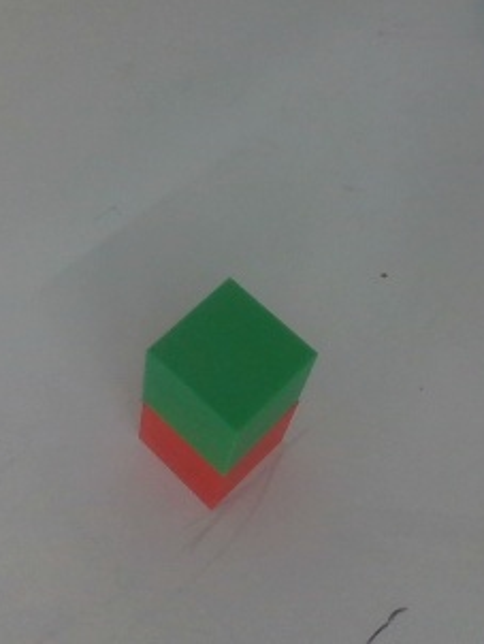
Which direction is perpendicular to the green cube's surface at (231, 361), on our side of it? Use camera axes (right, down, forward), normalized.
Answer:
(0.11, -0.31, -0.94)
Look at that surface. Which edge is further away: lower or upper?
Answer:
upper
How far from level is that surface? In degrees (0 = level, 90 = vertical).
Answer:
11 degrees
